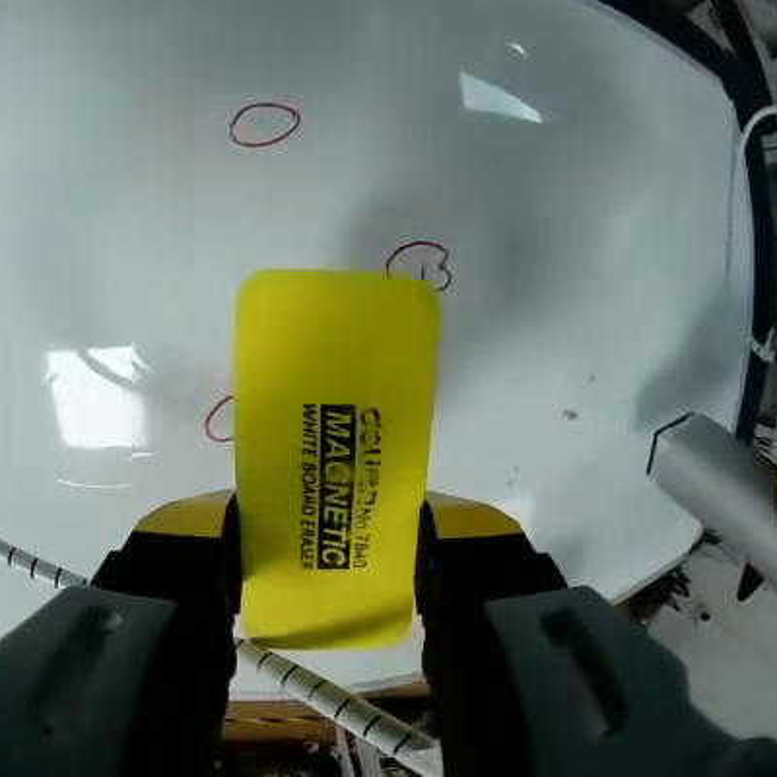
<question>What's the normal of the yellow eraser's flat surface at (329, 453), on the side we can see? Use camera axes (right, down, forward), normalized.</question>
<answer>x=0.19, y=0.05, z=-0.98</answer>
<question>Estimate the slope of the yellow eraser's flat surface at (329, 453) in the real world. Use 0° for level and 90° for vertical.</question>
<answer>14 degrees.</answer>
